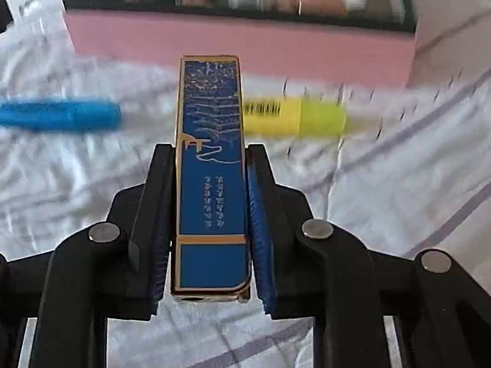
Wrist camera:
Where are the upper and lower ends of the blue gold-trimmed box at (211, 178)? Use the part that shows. (210, 55) and (212, 300)
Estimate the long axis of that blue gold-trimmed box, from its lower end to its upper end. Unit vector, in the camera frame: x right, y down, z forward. x=-0.06, y=-0.83, z=0.55
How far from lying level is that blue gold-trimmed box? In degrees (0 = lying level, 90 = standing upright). 2°
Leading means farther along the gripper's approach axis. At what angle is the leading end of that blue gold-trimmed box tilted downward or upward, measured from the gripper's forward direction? 23° upward
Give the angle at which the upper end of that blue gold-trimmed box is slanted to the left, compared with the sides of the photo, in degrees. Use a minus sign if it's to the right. 0
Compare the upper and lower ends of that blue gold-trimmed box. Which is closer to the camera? the lower end
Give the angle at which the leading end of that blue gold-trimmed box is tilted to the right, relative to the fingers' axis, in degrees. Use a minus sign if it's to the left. 0
